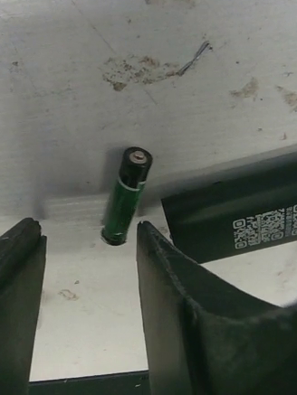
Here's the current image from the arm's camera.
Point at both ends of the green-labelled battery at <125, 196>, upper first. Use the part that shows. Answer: <140, 148> and <110, 244>
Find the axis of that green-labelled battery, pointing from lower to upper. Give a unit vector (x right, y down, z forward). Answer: [0.26, -0.70, -0.67]
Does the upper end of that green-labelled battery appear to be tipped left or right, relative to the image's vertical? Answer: right
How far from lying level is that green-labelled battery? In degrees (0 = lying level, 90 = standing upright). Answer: 0 deg
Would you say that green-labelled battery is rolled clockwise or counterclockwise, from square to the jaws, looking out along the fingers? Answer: clockwise
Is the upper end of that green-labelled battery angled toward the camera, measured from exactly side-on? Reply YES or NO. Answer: YES
